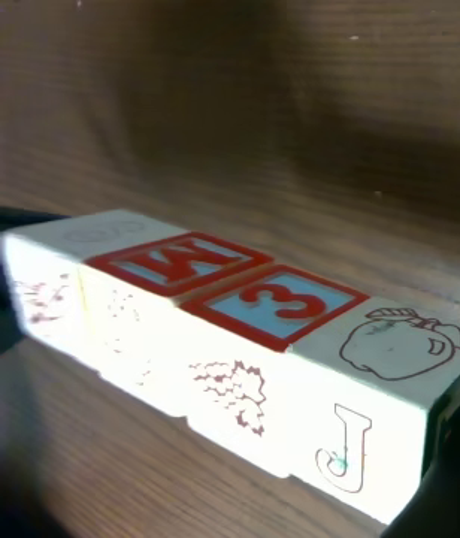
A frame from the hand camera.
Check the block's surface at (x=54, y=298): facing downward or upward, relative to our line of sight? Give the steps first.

Normal (right, down, forward): x=-0.75, y=0.22, z=-0.62
Result: Downward.

